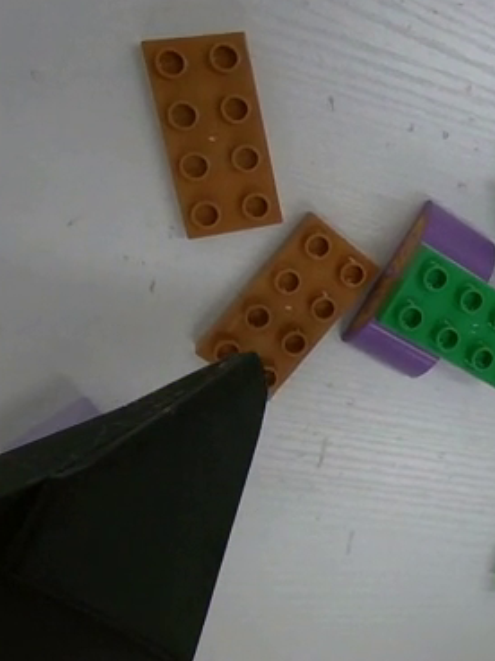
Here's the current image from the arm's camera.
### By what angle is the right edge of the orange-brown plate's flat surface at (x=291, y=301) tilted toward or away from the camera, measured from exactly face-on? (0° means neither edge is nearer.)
Away from the camera by 5 degrees

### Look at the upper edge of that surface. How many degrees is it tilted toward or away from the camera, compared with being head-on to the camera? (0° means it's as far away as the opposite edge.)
Toward the camera by 12 degrees

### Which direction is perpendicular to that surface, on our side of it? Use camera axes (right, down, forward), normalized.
[0.04, 0.25, -0.97]

